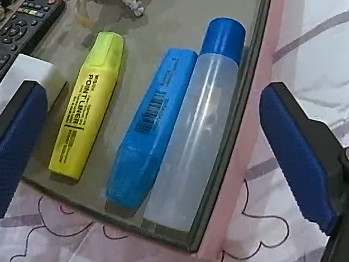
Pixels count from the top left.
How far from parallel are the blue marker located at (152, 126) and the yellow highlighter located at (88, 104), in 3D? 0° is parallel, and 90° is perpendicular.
7 deg.

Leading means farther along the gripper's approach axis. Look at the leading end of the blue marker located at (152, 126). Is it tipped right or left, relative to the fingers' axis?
Right.

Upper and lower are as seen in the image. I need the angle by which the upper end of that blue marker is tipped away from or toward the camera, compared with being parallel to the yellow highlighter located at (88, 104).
Away by 4 deg.

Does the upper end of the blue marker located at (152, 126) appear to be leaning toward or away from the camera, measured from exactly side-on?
Away.

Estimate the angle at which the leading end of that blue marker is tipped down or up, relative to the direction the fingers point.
Up by 34 deg.

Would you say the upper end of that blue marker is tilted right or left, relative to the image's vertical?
Right.

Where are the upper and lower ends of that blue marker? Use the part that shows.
(183, 47) and (119, 204)

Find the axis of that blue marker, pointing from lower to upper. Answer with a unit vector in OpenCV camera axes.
x=0.32, y=-0.89, z=0.33

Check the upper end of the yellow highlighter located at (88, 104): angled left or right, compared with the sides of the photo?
Right.

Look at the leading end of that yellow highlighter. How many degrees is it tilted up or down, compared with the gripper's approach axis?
Up by 39 deg.

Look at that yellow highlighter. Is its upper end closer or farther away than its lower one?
Farther away.

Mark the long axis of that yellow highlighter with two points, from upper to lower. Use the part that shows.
(115, 33) and (62, 175)

